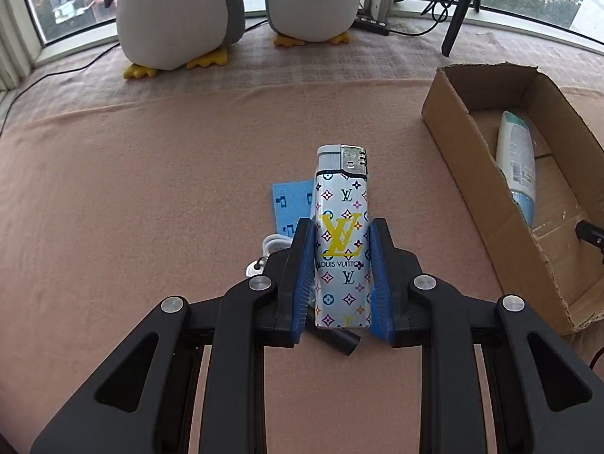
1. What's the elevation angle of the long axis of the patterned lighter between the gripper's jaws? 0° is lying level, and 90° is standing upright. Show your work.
Ends: upper (339, 144); lower (343, 328)
Axis, lower to upper (right, down, forward): (0.02, -0.98, 0.21)
Up: (-0.02, -0.38, -0.92)
Result: 10 degrees
